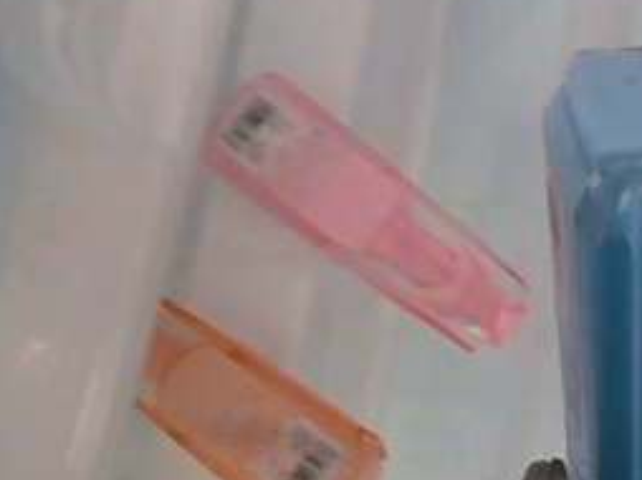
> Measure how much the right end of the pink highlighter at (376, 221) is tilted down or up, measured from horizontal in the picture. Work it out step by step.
Ends: right (516, 331); left (223, 101)
Result: down by 38°
